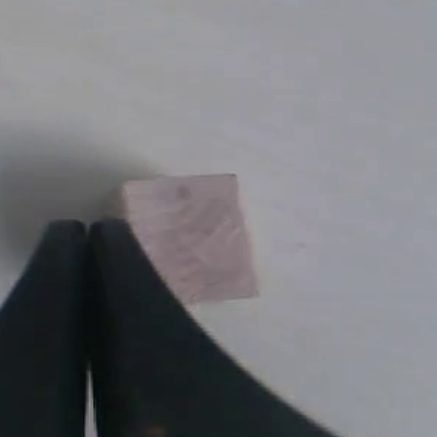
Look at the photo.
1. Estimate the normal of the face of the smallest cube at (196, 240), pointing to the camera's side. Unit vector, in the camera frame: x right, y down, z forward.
(0.28, -0.13, -0.95)
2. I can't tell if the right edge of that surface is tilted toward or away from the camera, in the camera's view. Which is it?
away
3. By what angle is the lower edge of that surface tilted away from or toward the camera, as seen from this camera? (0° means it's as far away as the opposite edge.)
6 deg toward
